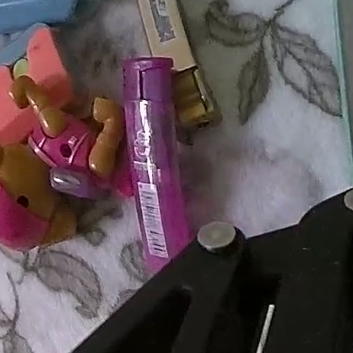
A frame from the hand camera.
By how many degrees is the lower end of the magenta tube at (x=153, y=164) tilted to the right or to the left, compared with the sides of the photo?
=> To the right by 7 degrees.
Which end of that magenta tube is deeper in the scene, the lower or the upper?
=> The lower end.
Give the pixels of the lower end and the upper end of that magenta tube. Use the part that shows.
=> (x=171, y=270) and (x=146, y=56)
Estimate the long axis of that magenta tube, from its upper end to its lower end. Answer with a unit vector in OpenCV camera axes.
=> [0.08, 0.98, 0.18]
